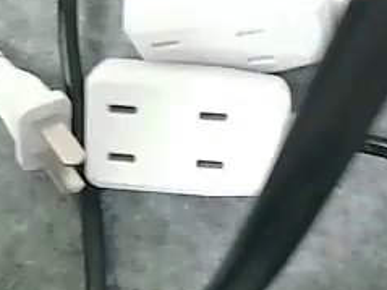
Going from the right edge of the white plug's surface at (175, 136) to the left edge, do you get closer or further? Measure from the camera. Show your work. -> Normal (right, down, forward): [-0.17, 0.10, -0.98]
Result: Further
